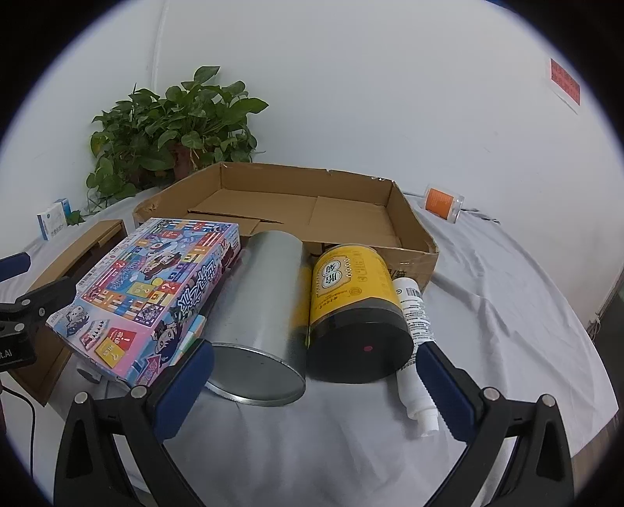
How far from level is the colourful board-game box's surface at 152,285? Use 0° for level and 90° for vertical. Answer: 2 degrees
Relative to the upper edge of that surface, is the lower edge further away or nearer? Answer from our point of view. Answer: nearer
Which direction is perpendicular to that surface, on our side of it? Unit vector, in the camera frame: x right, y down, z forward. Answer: [0.06, -0.84, -0.54]
